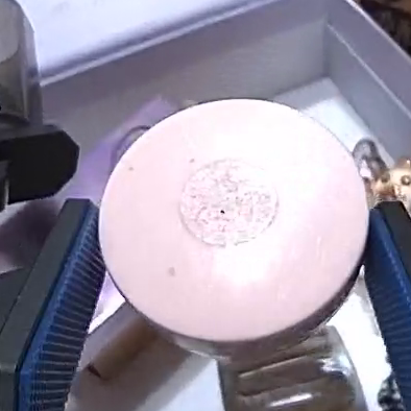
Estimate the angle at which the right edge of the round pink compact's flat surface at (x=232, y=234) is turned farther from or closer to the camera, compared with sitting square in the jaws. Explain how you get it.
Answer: Normal (right, down, forward): (-0.13, -0.35, -0.93)
Line between the fingertips: (1.00, 0.01, -0.04)
Result: Closer by 5 deg
